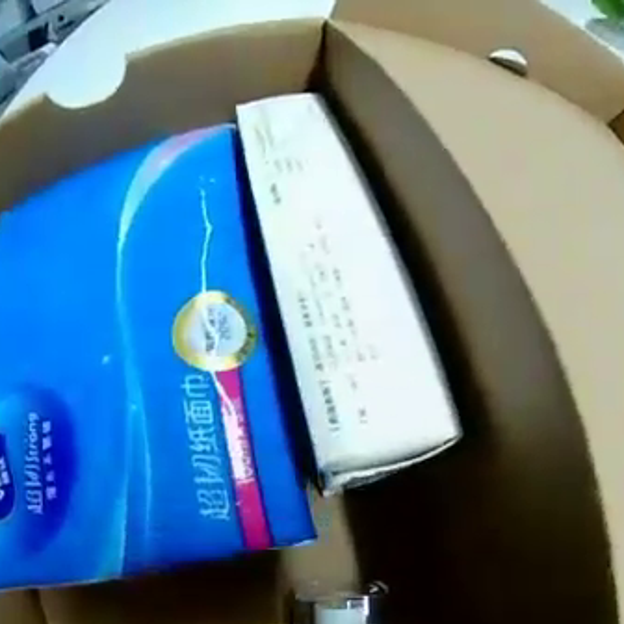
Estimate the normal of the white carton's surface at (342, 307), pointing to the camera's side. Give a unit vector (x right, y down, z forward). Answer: (-0.03, -0.49, -0.87)
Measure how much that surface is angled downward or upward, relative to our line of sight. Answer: 30° up.
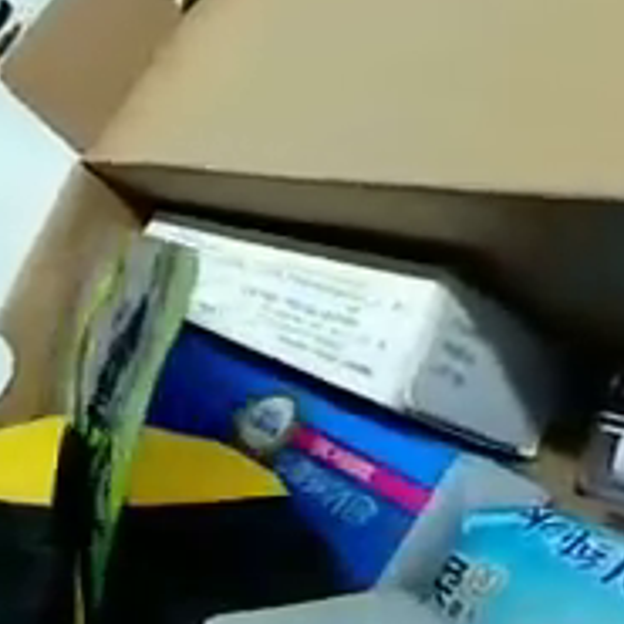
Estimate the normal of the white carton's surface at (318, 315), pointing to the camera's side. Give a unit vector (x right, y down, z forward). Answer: (-0.66, -0.33, -0.68)
